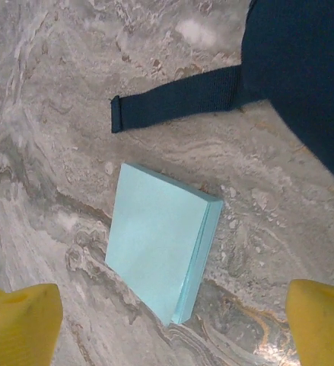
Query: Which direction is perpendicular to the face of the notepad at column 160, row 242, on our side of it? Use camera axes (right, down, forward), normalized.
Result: (-0.72, -0.01, -0.70)
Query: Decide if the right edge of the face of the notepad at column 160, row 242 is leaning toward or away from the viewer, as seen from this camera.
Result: toward
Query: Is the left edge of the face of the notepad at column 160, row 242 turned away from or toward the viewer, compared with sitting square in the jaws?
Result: away
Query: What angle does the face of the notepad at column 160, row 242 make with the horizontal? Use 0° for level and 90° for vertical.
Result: 3 degrees
